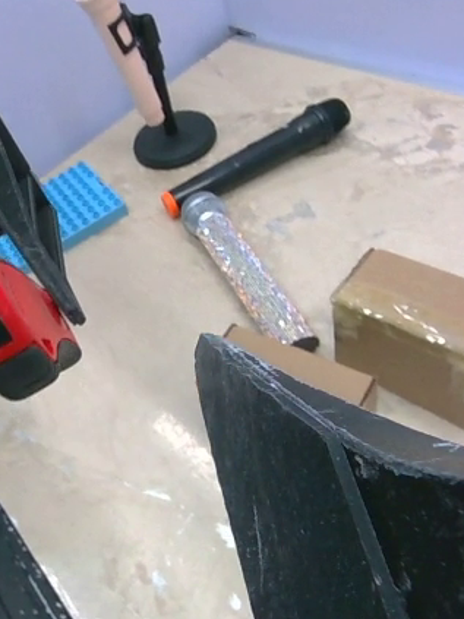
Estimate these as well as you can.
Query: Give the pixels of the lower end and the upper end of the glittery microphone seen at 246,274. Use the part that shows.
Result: 305,355 and 191,196
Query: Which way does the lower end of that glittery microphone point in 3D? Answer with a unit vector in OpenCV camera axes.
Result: x=0.43, y=0.69, z=-0.58
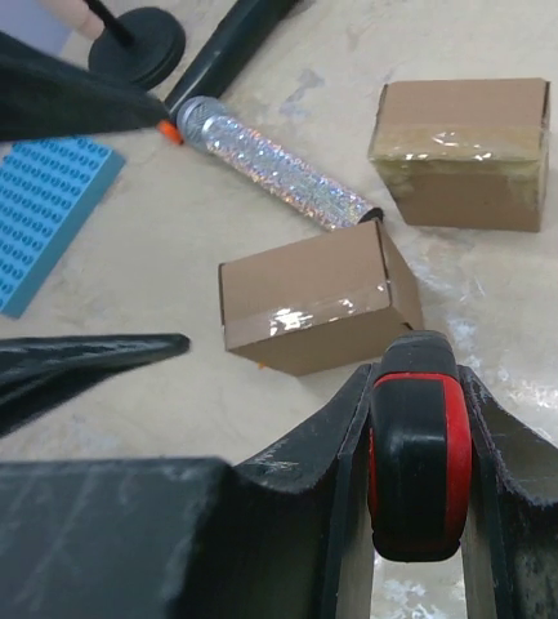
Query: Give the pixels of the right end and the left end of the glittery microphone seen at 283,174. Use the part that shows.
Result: 373,233 and 181,107
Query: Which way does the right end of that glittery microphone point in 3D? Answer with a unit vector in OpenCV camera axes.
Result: x=0.65, y=0.53, z=-0.55
